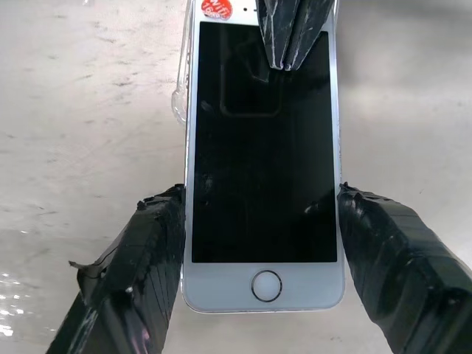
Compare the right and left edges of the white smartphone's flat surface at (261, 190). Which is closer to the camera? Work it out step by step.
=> Normal (right, down, forward): [0.07, -0.16, -0.99]
Result: the left edge
